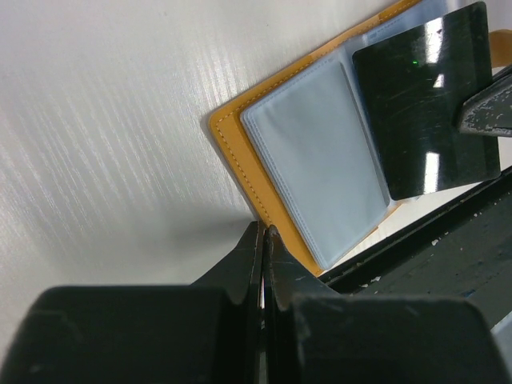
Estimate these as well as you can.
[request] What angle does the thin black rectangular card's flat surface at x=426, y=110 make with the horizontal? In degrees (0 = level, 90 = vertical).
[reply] 39°
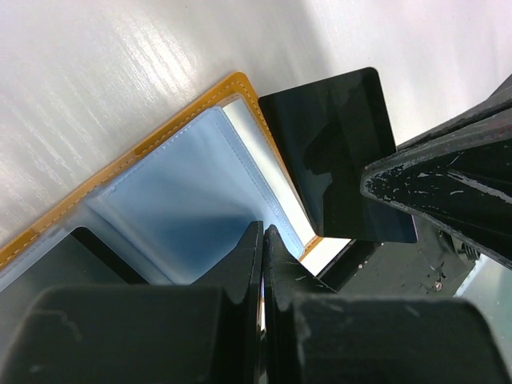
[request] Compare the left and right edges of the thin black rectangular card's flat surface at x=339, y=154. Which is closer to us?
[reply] the right edge
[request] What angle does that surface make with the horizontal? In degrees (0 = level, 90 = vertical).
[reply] 66°
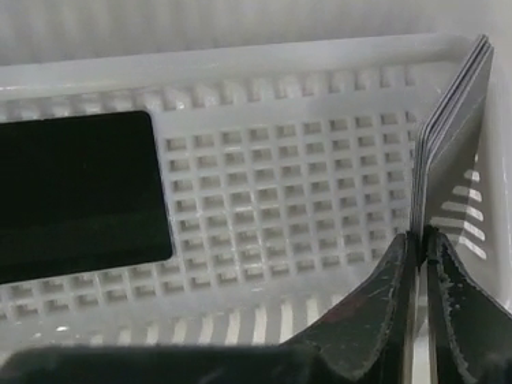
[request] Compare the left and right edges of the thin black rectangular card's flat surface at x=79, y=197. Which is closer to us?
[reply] the right edge
